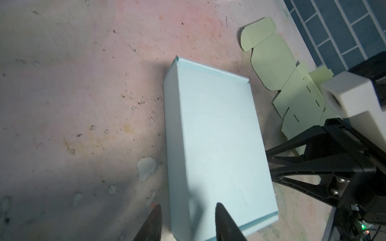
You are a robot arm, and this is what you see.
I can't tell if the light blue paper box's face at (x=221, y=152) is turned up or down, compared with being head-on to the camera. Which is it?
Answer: up
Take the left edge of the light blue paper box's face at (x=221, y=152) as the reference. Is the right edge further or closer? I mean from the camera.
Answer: further
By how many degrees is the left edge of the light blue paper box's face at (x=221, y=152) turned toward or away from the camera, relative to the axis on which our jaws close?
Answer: 26 degrees toward the camera
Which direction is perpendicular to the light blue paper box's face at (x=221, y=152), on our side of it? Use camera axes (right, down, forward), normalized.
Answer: x=0.49, y=-0.33, z=-0.81
